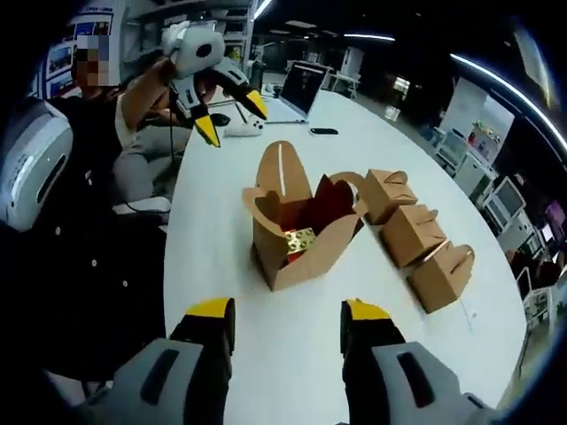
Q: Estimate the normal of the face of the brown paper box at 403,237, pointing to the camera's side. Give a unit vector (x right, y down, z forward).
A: [-0.97, 0.07, -0.23]
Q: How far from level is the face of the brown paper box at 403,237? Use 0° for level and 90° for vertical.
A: 90°
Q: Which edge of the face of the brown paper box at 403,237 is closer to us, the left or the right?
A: right
